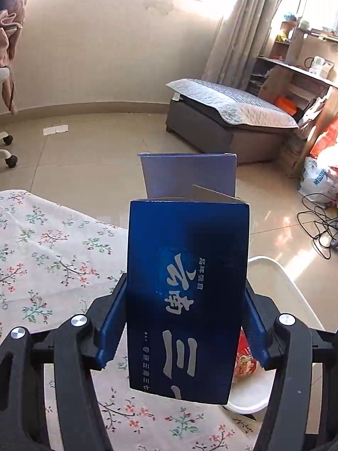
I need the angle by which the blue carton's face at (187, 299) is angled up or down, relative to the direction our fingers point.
21 degrees up.
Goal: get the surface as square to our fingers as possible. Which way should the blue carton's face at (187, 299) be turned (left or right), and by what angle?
Turn it 11 degrees right.
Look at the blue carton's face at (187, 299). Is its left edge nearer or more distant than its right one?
More distant.
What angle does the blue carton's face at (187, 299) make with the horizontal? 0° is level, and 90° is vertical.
45 degrees.
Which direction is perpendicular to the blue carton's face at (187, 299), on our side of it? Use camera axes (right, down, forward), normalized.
[-0.23, -0.09, -0.97]
